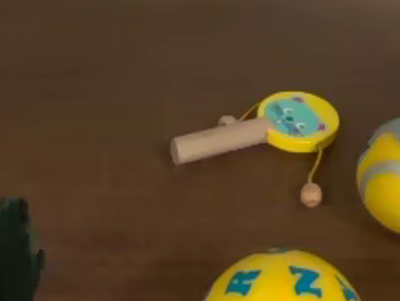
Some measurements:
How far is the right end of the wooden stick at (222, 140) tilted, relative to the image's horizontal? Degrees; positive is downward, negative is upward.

-15

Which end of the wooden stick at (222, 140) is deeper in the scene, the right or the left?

the right end

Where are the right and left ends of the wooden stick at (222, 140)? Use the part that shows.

(271, 127) and (171, 153)

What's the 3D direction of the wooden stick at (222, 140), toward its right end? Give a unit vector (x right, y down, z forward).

[0.92, -0.23, 0.30]

